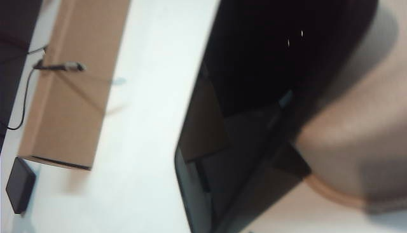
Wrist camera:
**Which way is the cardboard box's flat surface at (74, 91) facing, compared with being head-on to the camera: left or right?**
Right

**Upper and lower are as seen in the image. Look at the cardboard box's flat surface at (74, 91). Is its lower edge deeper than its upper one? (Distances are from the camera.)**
Nope

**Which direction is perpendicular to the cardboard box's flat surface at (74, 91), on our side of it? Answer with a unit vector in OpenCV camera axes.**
x=0.68, y=-0.11, z=-0.72

